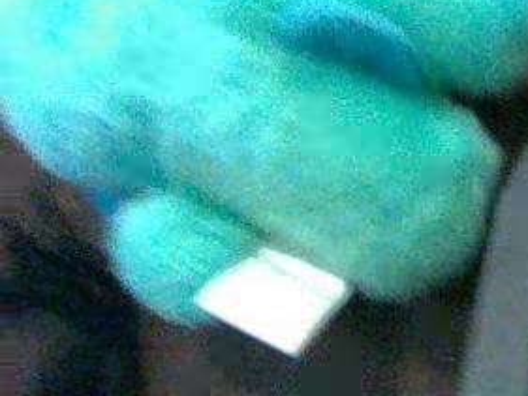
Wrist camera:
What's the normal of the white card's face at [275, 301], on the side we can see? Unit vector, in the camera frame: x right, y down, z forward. (-0.31, -0.43, -0.85)
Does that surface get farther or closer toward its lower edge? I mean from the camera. closer
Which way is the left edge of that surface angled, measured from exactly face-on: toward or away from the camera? away
